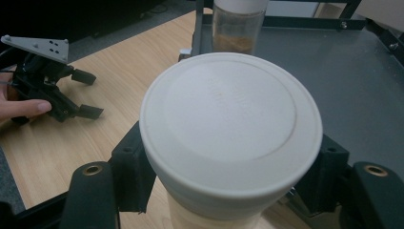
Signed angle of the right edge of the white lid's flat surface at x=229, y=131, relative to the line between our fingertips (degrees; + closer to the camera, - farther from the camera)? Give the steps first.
Normal (right, down, forward): x=0.02, y=-0.61, z=-0.79
Line between the fingertips: x=1.00, y=0.01, z=0.01
Result: -1
